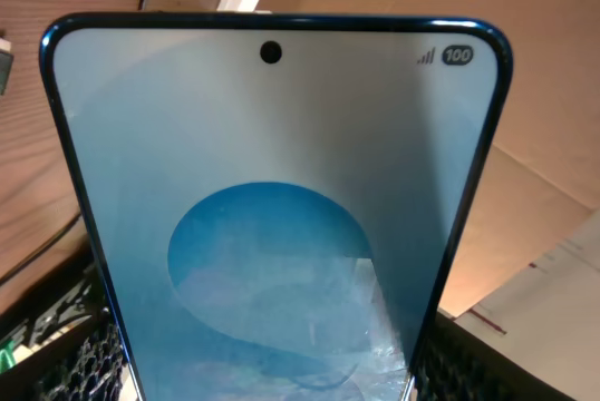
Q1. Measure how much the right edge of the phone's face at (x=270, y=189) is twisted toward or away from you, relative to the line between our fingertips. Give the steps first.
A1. Normal (right, down, forward): x=0.00, y=0.47, z=-0.88
Line between the fingertips: x=1.00, y=0.01, z=0.08
Result: toward by 4 degrees

